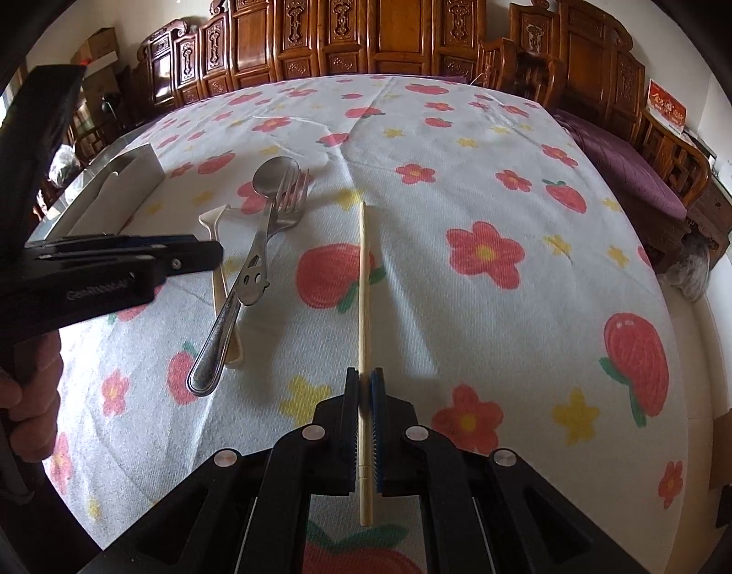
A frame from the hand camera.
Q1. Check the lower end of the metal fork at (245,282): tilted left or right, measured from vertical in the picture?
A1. Left

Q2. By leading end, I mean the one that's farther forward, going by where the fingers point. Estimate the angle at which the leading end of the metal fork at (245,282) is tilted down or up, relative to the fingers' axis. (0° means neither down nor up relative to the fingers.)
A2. Up by 40°

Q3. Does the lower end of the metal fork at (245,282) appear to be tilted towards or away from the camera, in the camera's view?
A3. Towards the camera

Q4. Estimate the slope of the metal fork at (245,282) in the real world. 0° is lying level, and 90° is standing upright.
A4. 4°

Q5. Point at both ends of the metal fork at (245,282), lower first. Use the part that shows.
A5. (199,397) and (306,173)

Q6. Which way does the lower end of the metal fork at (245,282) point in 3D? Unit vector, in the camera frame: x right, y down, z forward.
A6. [-0.13, 0.77, -0.63]

